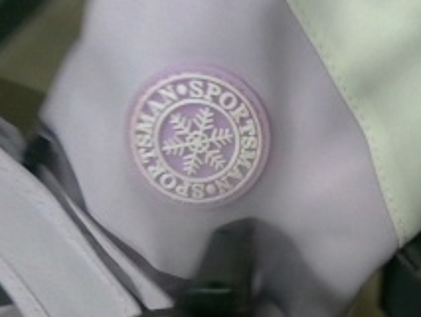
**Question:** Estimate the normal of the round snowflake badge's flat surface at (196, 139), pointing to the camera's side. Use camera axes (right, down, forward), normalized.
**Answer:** x=-0.18, y=0.06, z=-0.98

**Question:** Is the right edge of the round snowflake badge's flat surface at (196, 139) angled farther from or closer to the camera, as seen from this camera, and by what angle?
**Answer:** 12 degrees closer to the camera

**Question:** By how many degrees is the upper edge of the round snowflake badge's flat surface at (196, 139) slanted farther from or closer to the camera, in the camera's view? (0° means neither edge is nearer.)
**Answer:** 1 degree closer to the camera

